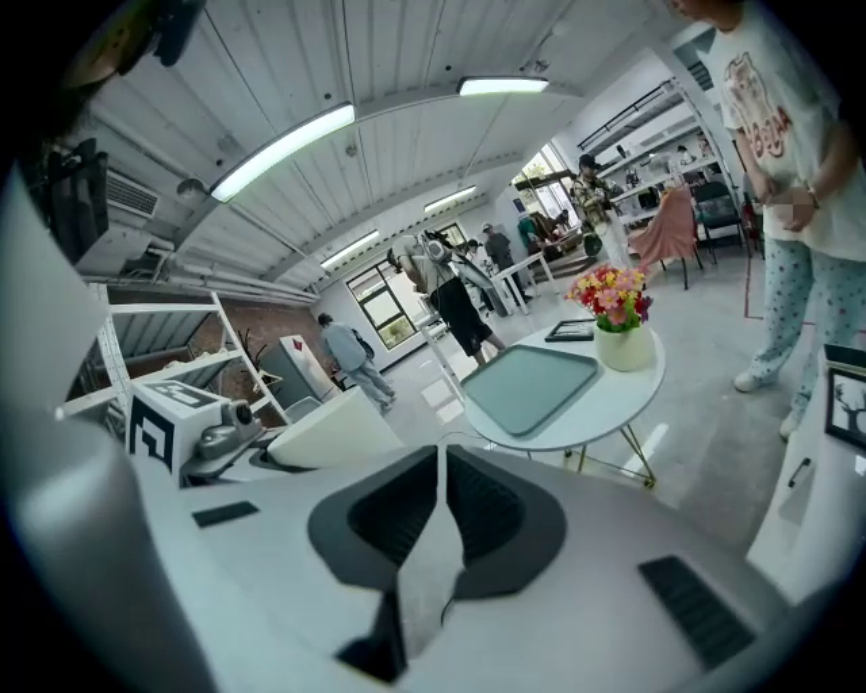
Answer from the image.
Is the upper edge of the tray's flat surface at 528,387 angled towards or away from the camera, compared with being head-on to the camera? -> Away from the camera
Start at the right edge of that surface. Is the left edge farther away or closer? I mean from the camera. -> Farther away
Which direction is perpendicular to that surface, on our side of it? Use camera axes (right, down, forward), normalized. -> (-0.48, -0.86, -0.18)
